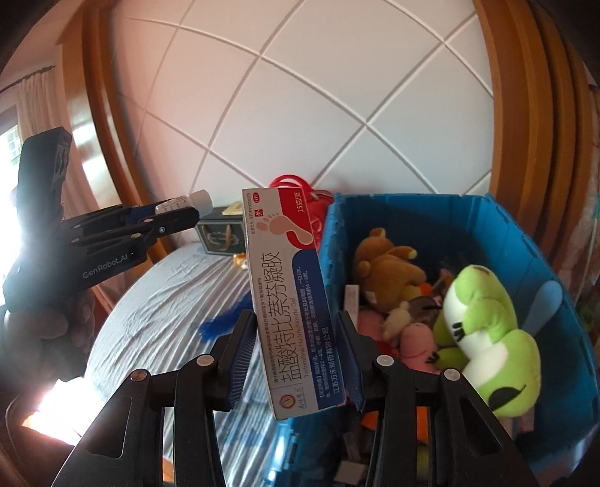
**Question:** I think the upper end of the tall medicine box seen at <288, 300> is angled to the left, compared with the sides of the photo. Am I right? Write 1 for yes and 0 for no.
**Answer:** 1

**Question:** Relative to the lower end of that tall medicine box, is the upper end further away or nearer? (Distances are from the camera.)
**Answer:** Further away.

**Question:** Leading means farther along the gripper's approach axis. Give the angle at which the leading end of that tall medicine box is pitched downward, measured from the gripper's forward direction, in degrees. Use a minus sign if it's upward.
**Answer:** -53

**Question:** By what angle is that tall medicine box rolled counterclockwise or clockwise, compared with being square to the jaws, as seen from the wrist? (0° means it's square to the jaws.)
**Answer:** 12° CCW.

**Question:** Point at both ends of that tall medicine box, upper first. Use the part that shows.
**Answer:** <271, 184> and <308, 415>

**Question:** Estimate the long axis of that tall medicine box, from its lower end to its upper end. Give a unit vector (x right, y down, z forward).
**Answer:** x=-0.17, y=-0.89, z=0.42

